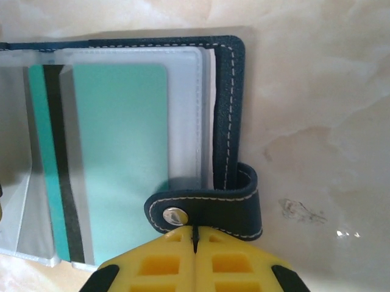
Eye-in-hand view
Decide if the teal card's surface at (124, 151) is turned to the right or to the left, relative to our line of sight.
Left
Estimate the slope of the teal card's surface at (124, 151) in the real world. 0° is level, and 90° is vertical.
3°
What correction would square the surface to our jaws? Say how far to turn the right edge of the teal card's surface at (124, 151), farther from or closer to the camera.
Turn it farther from the camera by 14°
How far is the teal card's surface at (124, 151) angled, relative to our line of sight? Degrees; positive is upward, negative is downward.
-16
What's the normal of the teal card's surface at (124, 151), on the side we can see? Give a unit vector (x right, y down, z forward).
[-0.24, 0.22, -0.95]
